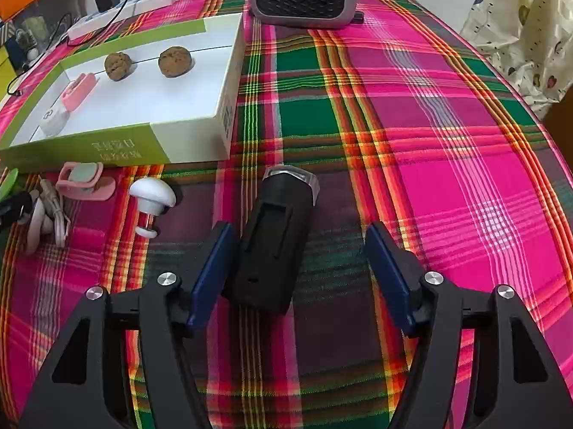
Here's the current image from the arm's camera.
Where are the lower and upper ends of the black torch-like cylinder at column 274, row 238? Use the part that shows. column 254, row 309 and column 293, row 166
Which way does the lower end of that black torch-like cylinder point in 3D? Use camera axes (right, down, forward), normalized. [-0.24, 0.91, -0.35]
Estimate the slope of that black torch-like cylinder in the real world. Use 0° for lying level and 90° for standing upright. 4 degrees.
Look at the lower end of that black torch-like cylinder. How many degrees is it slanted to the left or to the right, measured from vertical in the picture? To the left by 15 degrees.
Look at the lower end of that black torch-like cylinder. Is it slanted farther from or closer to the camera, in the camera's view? Closer to the camera.
